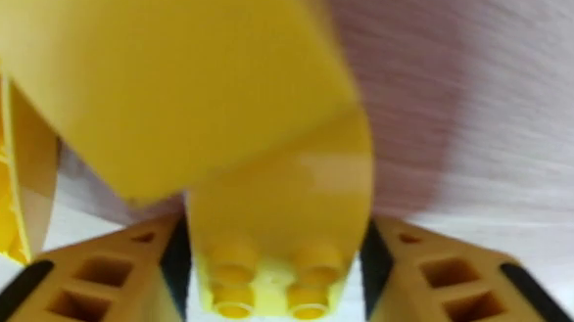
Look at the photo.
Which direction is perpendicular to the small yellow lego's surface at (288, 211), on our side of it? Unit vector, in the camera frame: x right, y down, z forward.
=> [0.05, 0.55, -0.83]
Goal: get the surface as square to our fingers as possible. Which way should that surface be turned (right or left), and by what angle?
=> turn it left by 1 degree
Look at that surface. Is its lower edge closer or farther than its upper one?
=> farther
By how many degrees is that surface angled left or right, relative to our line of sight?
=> right by 4 degrees
